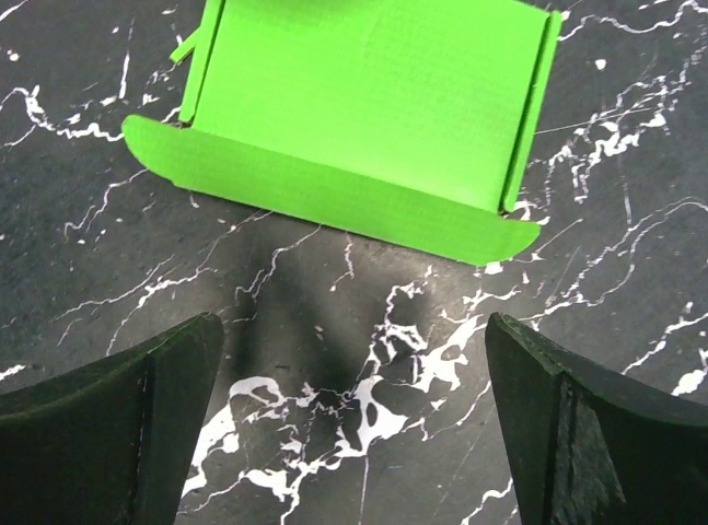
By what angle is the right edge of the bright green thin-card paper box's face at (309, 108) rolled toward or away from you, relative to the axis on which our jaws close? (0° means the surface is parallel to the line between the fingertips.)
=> 6 deg away
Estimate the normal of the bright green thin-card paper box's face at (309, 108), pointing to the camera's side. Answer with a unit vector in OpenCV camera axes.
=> [0.07, 0.05, -1.00]
